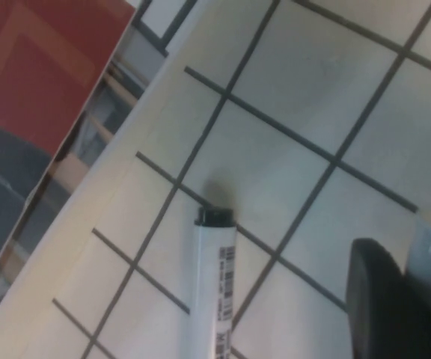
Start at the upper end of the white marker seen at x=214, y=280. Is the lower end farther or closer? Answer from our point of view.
farther

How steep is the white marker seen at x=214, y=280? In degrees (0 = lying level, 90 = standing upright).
3°

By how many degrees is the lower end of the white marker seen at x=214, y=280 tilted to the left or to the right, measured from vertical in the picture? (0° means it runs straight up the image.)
2° left

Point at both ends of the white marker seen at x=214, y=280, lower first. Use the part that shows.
x=211, y=358 and x=217, y=208

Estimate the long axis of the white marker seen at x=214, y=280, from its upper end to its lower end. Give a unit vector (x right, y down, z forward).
(-0.04, 1.00, 0.09)

